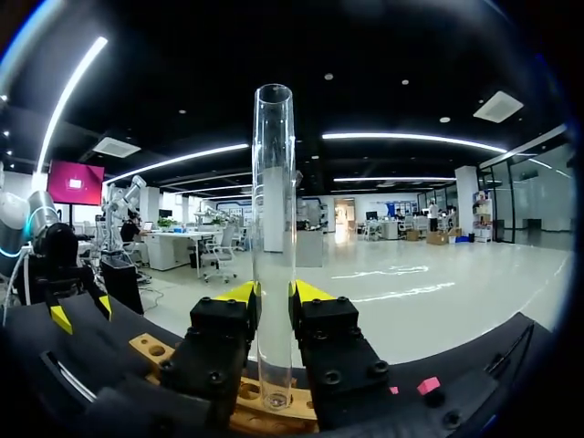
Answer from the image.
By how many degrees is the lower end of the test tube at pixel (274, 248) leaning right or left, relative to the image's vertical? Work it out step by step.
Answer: Ends: lower (276, 409); upper (276, 84)
Result: 0 degrees.
